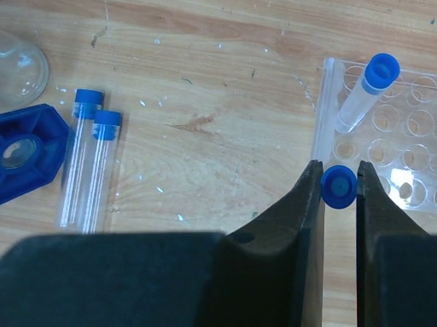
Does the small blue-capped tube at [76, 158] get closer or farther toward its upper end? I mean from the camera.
closer
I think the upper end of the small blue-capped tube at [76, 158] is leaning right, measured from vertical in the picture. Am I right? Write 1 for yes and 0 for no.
1
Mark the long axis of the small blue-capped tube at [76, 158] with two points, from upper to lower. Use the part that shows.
[88, 89] and [64, 231]
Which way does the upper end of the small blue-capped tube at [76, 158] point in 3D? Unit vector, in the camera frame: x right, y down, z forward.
(0.13, -0.98, -0.13)
